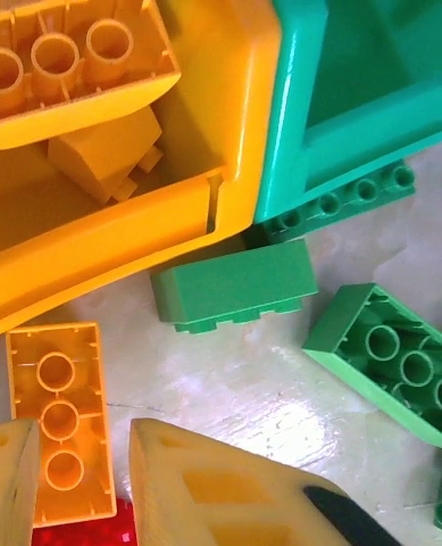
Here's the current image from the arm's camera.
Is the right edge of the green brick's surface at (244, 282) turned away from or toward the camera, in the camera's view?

away

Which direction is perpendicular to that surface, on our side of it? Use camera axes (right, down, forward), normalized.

x=0.38, y=-0.09, z=-0.92

